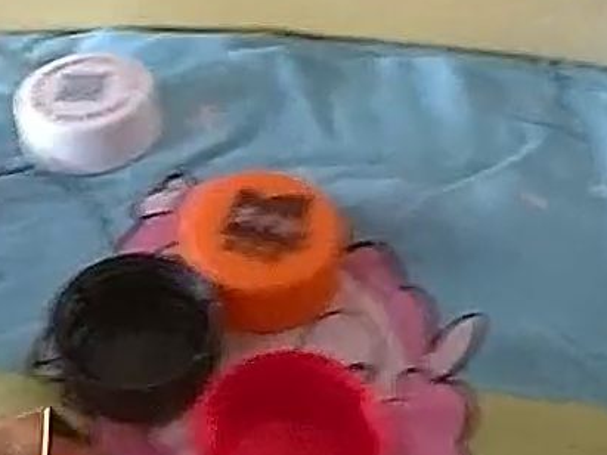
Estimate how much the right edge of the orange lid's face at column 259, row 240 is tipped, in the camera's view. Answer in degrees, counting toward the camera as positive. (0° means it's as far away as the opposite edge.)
0
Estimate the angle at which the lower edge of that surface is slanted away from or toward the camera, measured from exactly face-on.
39 deg toward.
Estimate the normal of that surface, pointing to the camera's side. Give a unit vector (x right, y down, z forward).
x=0.03, y=-0.64, z=-0.77
